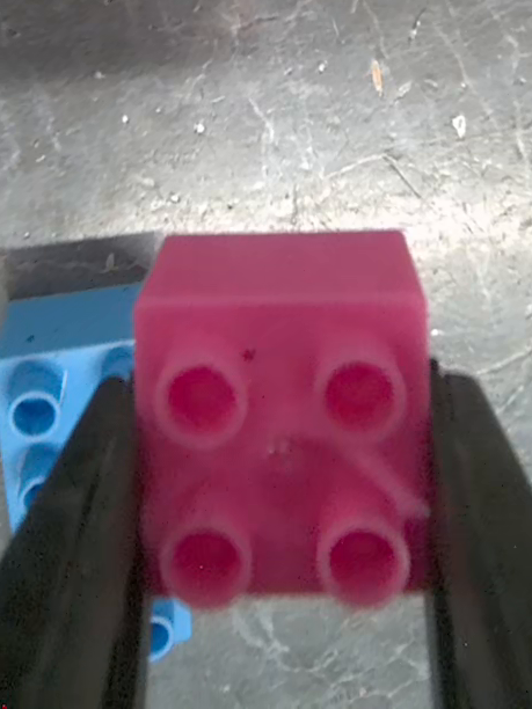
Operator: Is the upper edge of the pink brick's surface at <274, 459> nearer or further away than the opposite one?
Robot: nearer
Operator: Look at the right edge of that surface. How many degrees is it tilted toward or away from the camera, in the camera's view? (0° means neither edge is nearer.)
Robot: 1° away
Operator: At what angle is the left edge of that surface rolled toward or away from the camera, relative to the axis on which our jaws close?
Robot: 1° toward
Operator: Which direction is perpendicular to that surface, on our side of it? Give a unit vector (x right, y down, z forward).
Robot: x=0.00, y=0.41, z=-0.91
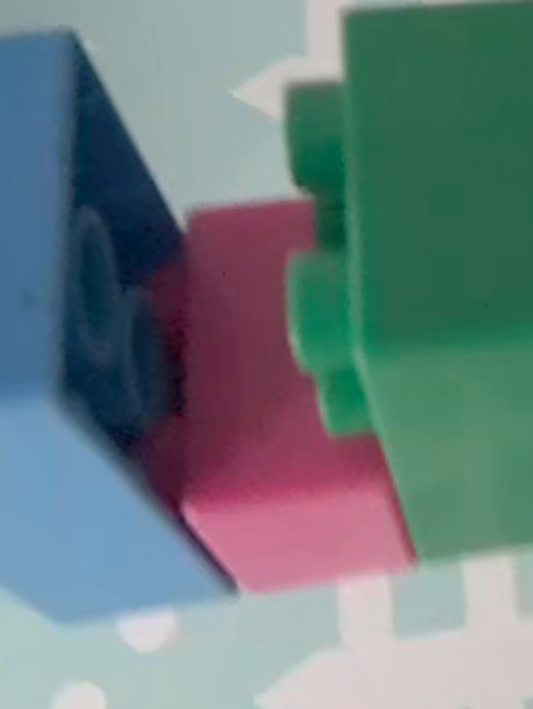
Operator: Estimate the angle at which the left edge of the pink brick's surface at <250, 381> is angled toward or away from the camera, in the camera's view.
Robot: 13° away
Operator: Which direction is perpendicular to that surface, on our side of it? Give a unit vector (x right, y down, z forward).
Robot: x=-0.20, y=-0.30, z=-0.93
